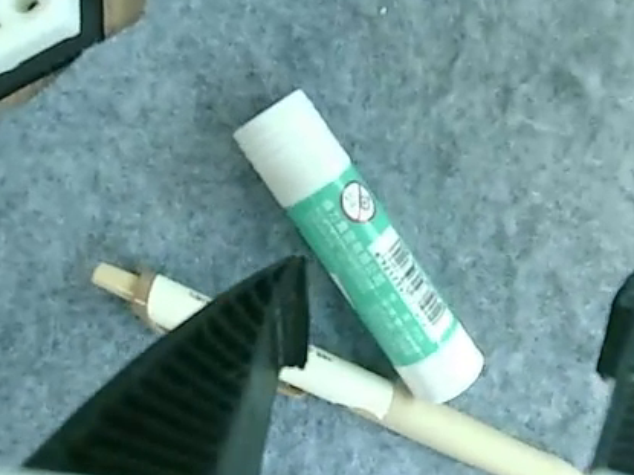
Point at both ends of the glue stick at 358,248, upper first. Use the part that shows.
263,112 and 459,394
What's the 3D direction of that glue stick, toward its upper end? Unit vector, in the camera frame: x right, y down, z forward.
[-0.57, -0.81, -0.14]
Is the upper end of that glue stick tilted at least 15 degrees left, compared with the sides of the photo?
Yep.
